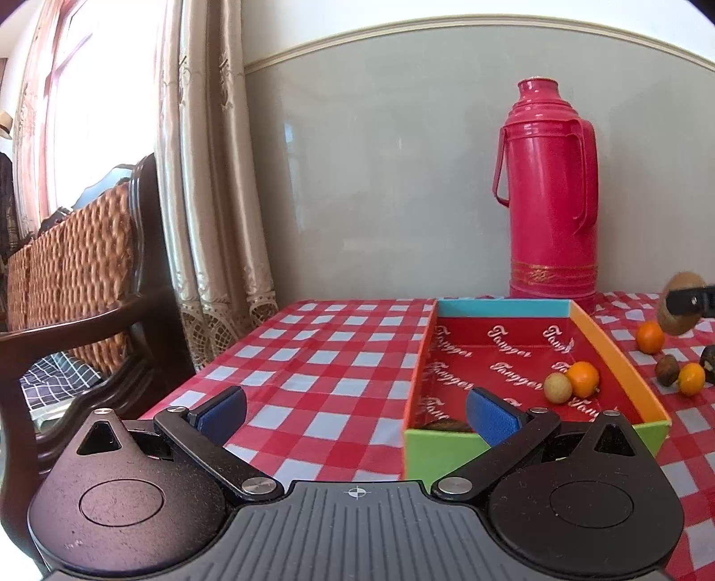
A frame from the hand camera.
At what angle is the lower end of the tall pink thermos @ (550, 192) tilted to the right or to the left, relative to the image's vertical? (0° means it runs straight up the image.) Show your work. Ends: lower (552, 310); upper (531, 77)
Result: Right by 5 degrees.
